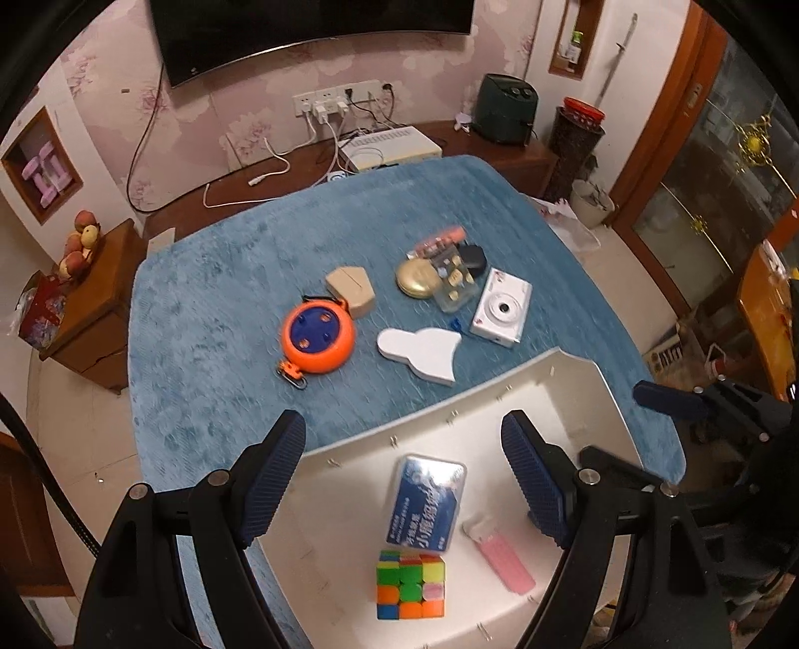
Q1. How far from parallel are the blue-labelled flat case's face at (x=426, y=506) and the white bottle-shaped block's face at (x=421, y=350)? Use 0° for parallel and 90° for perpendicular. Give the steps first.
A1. Normal (right, down, forward): (0.03, -0.45, -0.89)
Other normal: (-0.02, -0.48, -0.88)
Result: 3 degrees

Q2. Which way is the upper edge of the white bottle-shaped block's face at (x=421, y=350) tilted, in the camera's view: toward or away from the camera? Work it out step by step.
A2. Normal (right, down, forward): (-0.02, -0.48, -0.88)
Result: away

